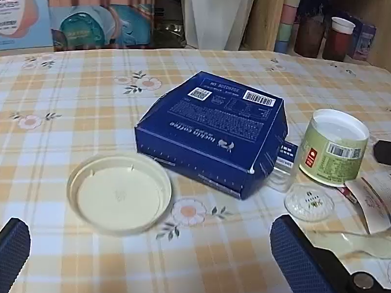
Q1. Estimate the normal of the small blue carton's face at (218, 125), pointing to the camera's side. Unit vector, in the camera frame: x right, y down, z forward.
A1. [0.12, -0.80, -0.59]

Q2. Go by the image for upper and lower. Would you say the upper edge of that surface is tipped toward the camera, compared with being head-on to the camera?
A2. No

